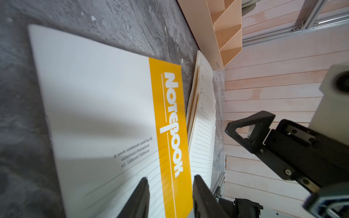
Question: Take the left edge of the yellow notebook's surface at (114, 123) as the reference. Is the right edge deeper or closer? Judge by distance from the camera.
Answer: deeper

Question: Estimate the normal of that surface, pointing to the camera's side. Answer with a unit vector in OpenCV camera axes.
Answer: x=0.85, y=-0.02, z=-0.53

